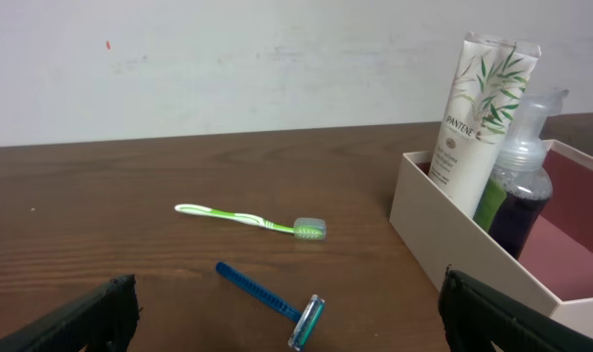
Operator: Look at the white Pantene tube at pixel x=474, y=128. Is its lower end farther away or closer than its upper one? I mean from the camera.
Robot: farther away
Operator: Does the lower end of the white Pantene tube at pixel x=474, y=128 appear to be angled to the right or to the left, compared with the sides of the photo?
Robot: to the left
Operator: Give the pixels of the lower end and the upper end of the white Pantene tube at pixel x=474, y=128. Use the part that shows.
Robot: x=448, y=210 and x=503, y=33
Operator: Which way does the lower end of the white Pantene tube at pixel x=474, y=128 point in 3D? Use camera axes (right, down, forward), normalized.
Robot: (-0.08, 0.91, 0.40)
